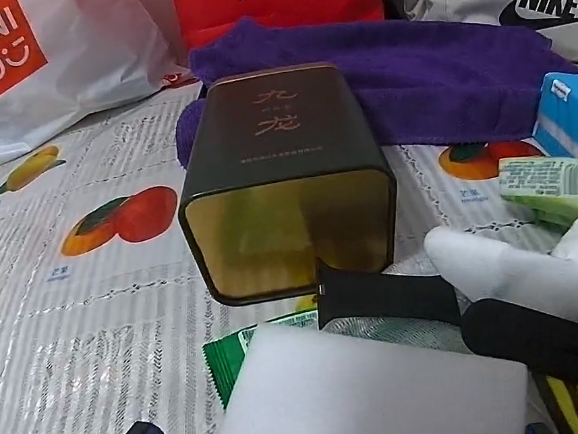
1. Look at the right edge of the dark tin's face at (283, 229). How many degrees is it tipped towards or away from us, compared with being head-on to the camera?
5° away from us
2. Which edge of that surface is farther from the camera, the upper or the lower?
the lower edge
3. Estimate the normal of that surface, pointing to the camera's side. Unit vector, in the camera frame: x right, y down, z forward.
[0.07, 0.63, -0.78]
